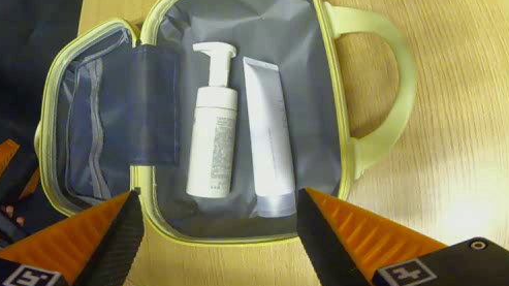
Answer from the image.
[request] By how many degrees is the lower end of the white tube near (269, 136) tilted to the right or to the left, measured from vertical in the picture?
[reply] 6° right.
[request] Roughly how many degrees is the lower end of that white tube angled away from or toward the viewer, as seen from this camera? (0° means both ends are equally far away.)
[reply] 4° toward.
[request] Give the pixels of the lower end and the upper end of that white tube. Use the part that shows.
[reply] (276, 217) and (259, 55)
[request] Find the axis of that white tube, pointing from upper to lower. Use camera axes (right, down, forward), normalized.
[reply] (0.09, 1.00, -0.04)
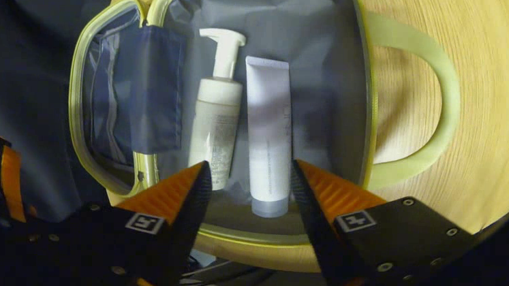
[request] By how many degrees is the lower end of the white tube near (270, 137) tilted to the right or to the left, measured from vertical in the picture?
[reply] 0°.
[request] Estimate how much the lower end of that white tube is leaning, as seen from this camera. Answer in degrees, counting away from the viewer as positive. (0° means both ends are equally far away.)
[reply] 14
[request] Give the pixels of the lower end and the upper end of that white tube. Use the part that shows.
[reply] (268, 217) and (268, 55)
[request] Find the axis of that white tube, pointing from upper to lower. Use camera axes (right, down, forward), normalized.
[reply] (0.01, 0.97, 0.24)
